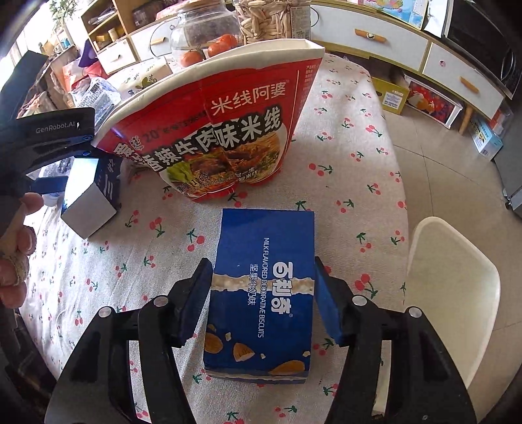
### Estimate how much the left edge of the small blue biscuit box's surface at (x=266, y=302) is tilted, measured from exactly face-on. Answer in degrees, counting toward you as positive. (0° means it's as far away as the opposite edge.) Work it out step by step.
Normal (right, down, forward): [-0.07, -0.53, -0.85]
Result: -2

